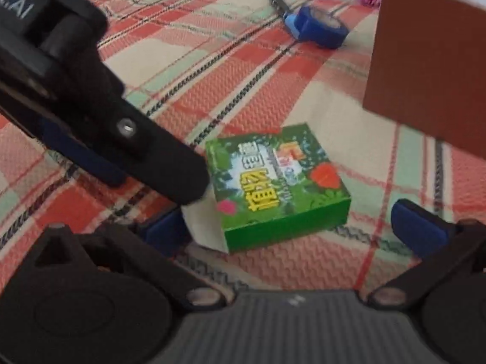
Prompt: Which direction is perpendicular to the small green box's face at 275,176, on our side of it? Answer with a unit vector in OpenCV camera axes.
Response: (-0.06, -0.64, -0.76)

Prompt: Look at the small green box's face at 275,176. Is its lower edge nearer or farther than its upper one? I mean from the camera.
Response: nearer

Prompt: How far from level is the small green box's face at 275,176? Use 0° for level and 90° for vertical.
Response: 2°

